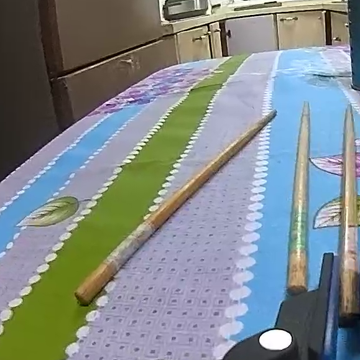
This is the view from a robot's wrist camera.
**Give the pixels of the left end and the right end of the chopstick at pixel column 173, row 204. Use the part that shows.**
column 77, row 301 and column 276, row 112

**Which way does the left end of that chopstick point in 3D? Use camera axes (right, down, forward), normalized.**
(-0.53, 0.44, -0.72)

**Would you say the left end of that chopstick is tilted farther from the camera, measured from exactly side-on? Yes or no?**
No.

